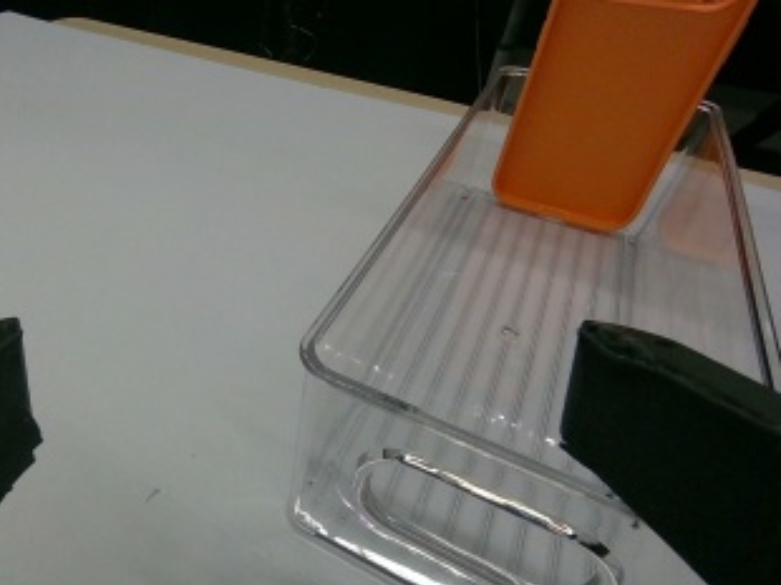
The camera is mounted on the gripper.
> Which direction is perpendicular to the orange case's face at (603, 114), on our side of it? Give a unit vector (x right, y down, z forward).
[-0.29, 0.47, -0.83]
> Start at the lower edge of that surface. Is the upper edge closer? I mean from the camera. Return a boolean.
true
